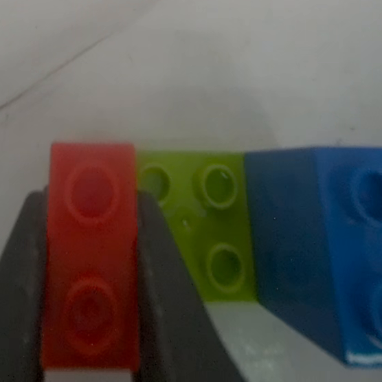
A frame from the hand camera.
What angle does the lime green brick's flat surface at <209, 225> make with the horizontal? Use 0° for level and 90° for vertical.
4 degrees

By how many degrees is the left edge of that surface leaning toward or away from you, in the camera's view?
12 degrees toward

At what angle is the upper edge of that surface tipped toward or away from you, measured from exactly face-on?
5 degrees toward

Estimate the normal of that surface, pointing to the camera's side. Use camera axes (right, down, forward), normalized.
(0.17, 0.04, -0.98)

